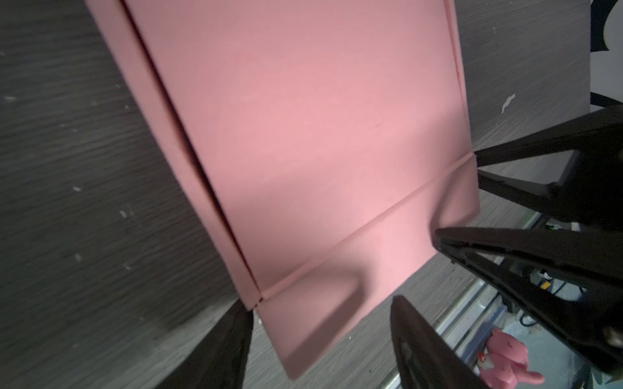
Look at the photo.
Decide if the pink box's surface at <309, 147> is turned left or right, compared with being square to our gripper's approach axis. right
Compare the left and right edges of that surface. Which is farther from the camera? the right edge
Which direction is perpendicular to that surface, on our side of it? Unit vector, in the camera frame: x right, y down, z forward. (0.43, 0.14, -0.89)
